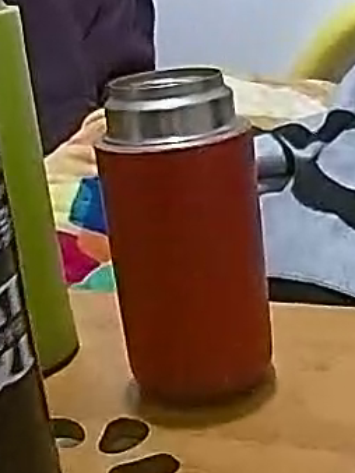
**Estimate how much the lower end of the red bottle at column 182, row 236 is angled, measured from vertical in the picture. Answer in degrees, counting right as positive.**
6

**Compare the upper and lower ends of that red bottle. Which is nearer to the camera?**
Upper.

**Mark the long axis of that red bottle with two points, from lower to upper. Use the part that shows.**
column 200, row 403 and column 165, row 70

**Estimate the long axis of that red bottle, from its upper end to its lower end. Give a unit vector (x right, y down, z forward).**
x=0.10, y=0.94, z=0.31

